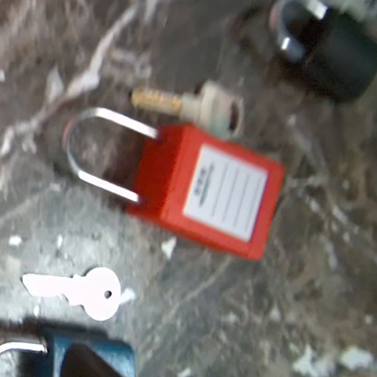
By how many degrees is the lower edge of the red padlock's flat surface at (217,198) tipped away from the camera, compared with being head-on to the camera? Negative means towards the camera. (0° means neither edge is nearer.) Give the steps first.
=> Normal (right, down, forward): [0.69, 0.03, -0.73]
Result: 4
